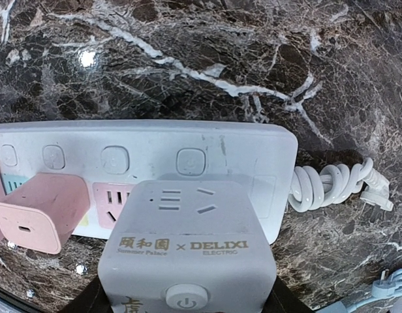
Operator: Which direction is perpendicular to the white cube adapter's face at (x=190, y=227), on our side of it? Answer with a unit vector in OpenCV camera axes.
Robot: [0.04, -0.94, -0.33]
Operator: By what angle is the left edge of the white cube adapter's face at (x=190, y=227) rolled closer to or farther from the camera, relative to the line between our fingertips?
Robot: 1° closer
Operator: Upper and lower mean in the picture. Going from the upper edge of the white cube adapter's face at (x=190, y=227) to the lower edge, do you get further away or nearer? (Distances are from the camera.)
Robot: Nearer
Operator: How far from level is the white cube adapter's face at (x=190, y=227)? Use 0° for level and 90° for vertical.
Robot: 89°
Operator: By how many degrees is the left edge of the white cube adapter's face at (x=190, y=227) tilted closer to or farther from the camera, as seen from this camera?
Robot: 2° closer
